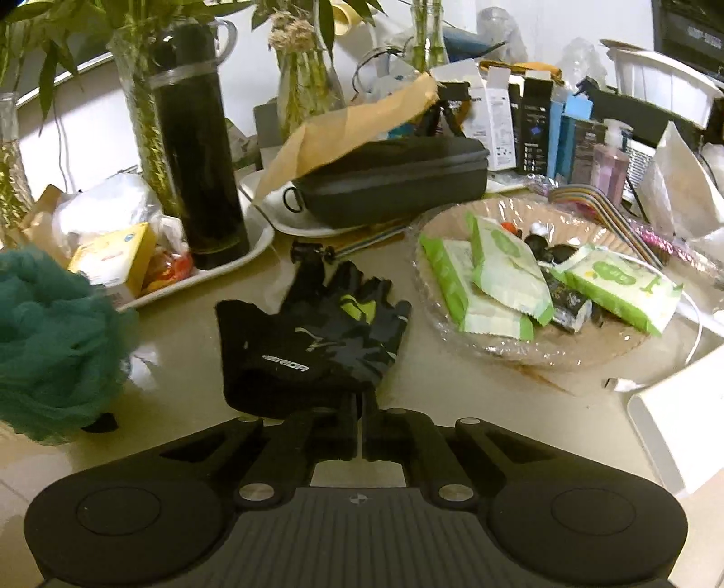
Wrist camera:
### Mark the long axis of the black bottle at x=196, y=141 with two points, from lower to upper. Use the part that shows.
x=224, y=264 and x=180, y=20

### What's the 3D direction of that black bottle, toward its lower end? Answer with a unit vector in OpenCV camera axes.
[0.02, 0.80, 0.60]

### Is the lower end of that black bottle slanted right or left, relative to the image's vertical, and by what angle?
10 degrees right

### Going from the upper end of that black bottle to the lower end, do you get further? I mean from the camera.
yes

